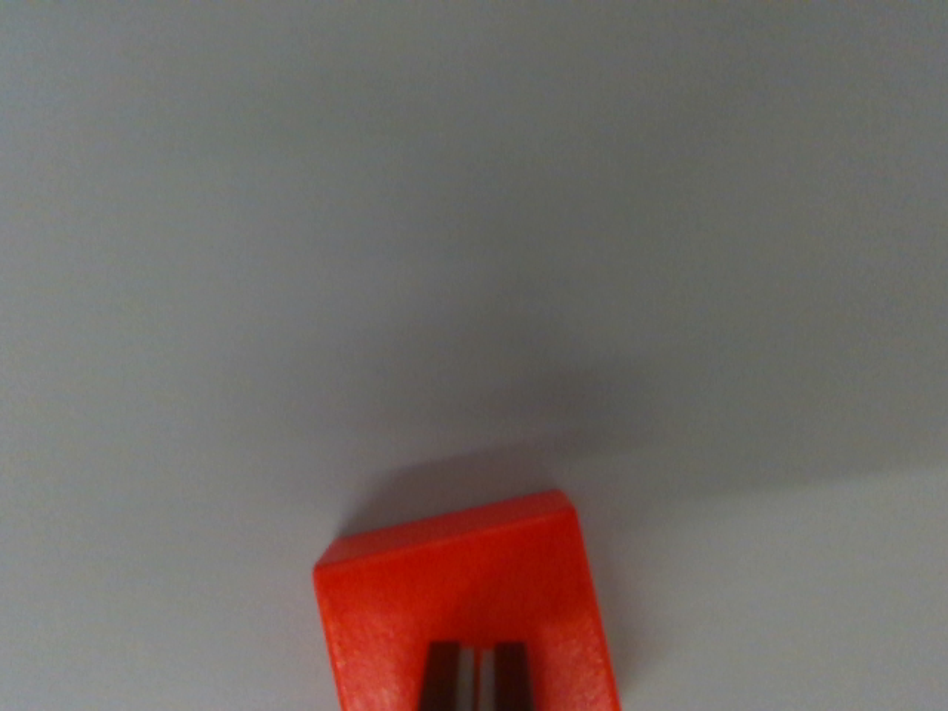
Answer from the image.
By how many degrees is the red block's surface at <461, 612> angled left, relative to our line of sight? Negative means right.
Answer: -1
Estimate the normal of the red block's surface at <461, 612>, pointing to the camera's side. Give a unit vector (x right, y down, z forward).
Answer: (0.02, -0.01, -1.00)
